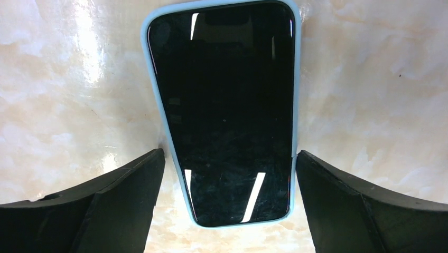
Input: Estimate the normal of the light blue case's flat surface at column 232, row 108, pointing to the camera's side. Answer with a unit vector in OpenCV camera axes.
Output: x=0.03, y=0.48, z=-0.87
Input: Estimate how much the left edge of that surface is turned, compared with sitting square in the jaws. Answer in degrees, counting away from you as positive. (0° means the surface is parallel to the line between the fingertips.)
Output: -3
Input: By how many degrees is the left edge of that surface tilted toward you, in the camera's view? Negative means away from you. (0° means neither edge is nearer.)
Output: 4
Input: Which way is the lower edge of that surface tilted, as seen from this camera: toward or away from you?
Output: Away from me
